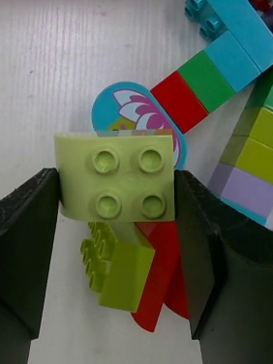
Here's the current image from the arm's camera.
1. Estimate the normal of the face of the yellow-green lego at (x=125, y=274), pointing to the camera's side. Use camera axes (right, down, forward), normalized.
[0.13, 0.15, -0.98]
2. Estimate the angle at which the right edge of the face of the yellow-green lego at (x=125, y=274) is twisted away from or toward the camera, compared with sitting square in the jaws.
7 degrees away
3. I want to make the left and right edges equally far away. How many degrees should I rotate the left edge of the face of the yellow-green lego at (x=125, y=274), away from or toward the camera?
Turn it 6 degrees away from the camera
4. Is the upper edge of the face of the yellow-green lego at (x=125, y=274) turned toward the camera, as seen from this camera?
Yes
